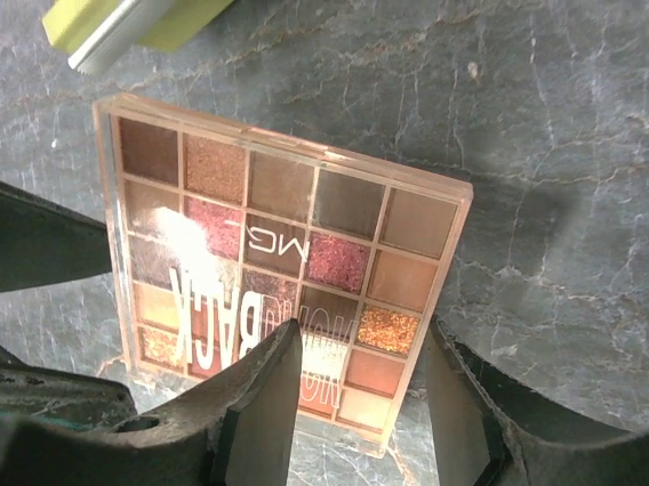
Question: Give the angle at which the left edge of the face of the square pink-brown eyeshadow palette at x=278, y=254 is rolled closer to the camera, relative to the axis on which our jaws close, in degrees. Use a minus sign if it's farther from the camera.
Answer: -13

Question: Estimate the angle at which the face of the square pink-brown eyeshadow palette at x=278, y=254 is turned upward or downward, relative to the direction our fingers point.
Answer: 20 degrees up

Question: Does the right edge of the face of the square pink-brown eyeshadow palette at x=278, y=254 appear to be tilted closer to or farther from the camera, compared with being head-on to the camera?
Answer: Closer

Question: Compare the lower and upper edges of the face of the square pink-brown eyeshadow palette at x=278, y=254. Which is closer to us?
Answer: Upper

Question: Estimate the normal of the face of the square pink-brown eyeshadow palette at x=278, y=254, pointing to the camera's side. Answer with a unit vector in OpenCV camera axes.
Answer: (-0.29, 0.45, -0.85)

